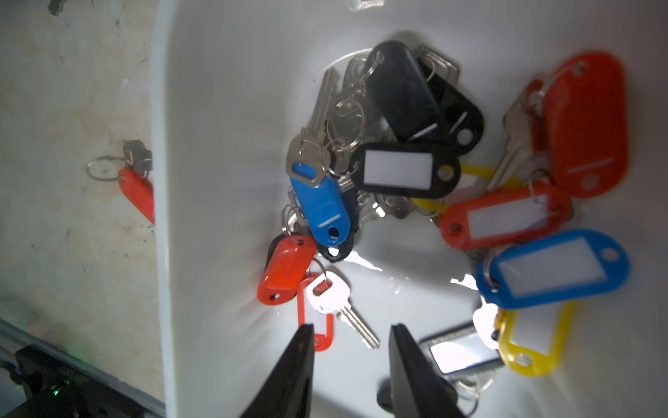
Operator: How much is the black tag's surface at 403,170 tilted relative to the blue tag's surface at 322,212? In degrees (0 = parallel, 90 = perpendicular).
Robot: 3°.
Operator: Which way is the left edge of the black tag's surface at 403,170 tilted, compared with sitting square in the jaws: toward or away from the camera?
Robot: Away.
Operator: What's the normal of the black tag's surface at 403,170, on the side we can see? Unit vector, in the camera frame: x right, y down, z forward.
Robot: (-0.31, 0.21, -0.93)
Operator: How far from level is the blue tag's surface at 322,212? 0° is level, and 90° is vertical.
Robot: 5°.
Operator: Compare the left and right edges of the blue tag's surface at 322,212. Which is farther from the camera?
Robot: Left.
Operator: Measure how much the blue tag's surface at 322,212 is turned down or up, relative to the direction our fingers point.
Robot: 15° up.
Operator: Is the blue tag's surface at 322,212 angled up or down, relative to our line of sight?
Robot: Down.
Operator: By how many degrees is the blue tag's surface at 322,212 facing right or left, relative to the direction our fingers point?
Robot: 14° left.
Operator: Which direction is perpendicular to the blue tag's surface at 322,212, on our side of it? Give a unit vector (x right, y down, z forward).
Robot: (-0.26, 0.20, -0.94)
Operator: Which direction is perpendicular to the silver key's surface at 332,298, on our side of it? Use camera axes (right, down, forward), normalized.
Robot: (-0.21, 0.25, -0.95)
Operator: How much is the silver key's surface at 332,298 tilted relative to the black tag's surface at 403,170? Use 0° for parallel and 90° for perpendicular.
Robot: 6°.
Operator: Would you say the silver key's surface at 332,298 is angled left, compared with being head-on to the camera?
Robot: Yep.
